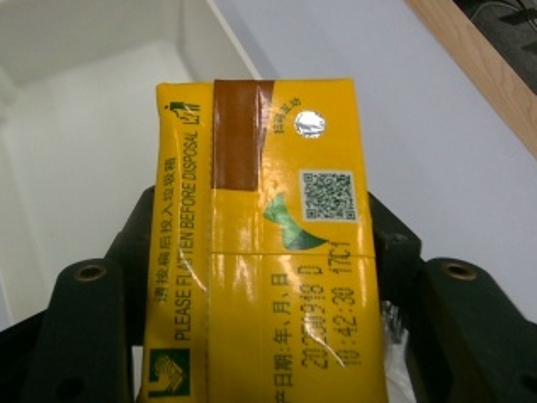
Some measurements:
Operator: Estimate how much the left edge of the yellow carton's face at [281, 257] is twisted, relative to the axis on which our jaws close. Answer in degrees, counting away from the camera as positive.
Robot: 1
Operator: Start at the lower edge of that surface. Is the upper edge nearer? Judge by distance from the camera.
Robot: Nope
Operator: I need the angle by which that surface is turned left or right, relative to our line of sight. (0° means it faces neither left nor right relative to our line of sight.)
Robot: 7° right
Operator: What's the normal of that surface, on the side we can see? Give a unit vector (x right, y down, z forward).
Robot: (0.08, -0.31, -0.95)
